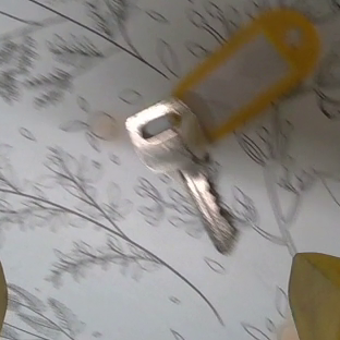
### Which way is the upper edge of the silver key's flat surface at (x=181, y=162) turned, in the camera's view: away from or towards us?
Towards.

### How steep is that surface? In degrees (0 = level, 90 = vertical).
2 degrees.

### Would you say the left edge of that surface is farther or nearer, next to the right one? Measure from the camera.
Farther.

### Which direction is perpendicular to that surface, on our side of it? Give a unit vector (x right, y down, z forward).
[-0.19, 0.33, -0.92]

